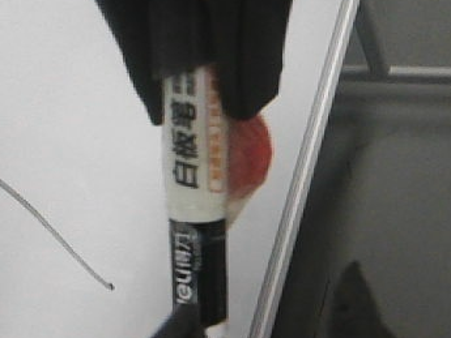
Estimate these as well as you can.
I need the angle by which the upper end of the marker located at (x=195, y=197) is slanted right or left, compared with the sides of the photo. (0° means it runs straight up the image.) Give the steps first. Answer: Ends: upper (x=189, y=67); lower (x=200, y=327)
Result: Left by 2°.
